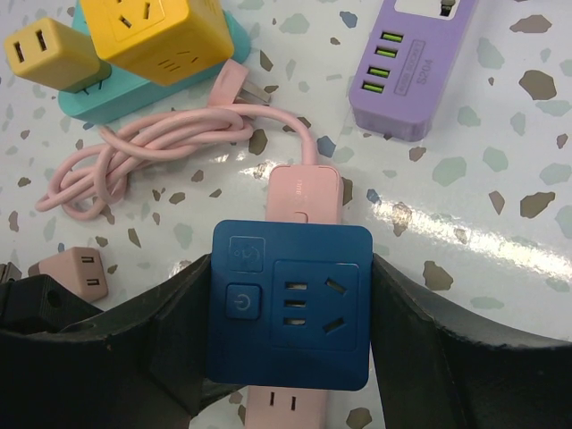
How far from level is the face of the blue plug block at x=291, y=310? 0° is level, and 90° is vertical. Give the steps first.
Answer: Normal (right, down, forward): x=-0.06, y=-0.16, z=-0.99
Up: x=-0.29, y=-0.12, z=-0.95
Result: 14 degrees.
